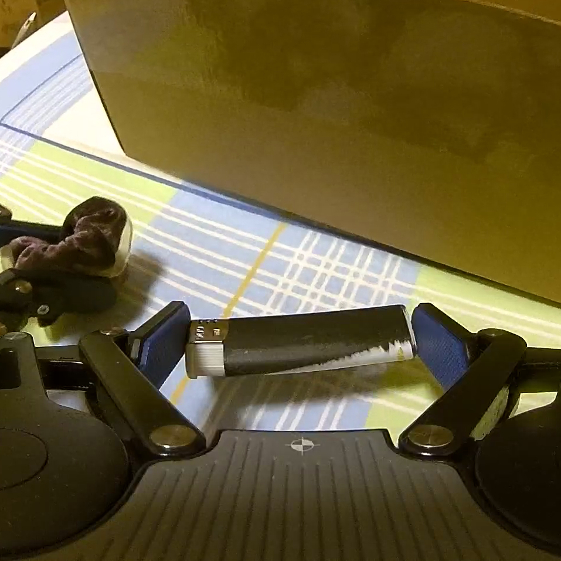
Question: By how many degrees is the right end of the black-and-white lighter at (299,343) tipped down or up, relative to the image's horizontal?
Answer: 5 deg up

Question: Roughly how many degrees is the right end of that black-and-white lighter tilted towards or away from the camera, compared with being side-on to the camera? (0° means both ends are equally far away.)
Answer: 7 deg away from the camera

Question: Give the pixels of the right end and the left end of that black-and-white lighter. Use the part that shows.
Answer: (413,330) and (184,350)

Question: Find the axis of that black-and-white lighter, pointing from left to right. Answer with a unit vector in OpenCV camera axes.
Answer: x=0.99, y=-0.07, z=0.08

